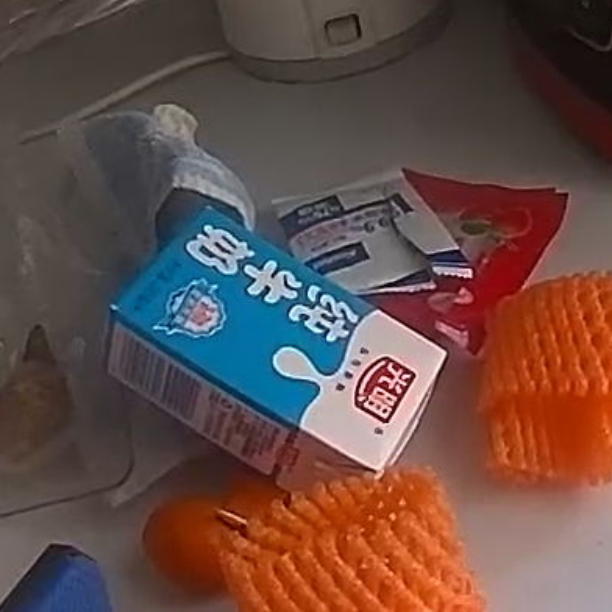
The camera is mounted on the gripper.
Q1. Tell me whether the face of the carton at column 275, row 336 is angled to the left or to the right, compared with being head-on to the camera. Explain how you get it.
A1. Normal (right, down, forward): x=0.25, y=-0.61, z=-0.76
Result: right

